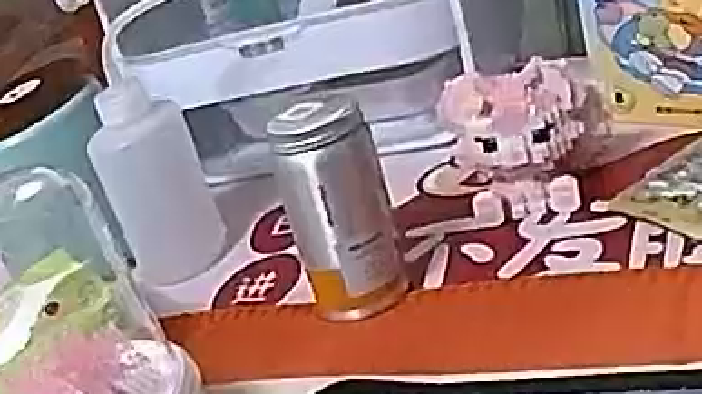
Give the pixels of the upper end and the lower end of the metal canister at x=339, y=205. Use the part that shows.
x=313, y=95 and x=366, y=315
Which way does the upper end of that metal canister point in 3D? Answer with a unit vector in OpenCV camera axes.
[-0.24, -0.91, -0.34]
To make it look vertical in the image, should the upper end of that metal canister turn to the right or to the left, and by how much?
turn it right by 13°
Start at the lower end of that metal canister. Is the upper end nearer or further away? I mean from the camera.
nearer
